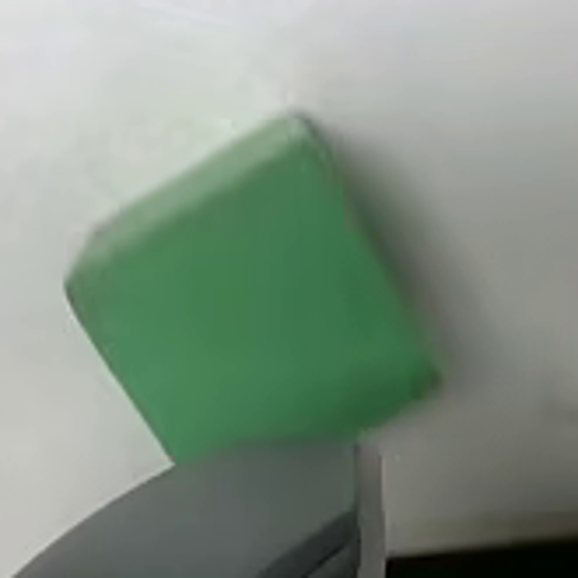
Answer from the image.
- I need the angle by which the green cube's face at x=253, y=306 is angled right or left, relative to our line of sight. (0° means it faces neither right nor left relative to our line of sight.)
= right by 3 degrees
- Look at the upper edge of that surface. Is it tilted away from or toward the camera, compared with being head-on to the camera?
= toward
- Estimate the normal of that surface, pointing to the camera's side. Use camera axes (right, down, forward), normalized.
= [0.07, 0.18, -0.98]
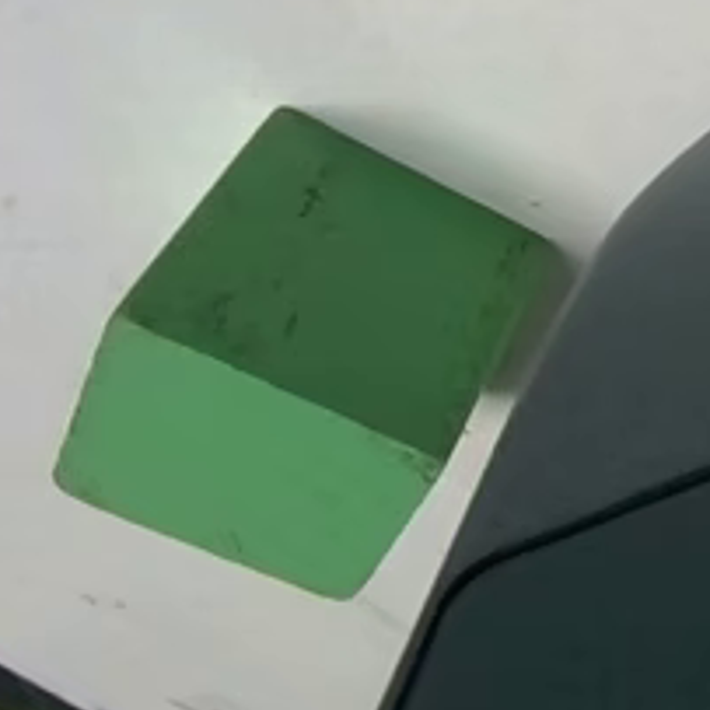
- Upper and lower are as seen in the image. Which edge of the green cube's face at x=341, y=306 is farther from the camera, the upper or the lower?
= upper
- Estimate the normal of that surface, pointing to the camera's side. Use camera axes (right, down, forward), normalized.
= [0.26, -0.49, -0.83]
